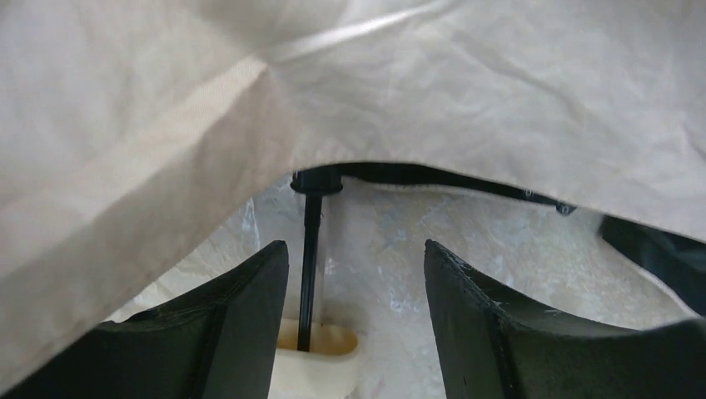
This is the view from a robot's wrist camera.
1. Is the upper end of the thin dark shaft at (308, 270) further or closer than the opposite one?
Closer
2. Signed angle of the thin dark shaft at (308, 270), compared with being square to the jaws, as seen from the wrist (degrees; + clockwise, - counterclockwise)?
6
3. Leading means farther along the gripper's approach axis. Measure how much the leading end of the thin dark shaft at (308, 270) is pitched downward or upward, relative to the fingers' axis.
57° up
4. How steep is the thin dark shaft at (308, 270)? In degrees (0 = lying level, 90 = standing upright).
3°
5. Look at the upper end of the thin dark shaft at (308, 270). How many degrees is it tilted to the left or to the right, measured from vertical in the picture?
4° right
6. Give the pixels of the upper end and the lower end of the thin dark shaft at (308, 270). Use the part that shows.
(313, 195) and (304, 351)
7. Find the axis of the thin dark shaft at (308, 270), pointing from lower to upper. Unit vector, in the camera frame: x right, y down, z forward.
x=0.09, y=-0.97, z=-0.22
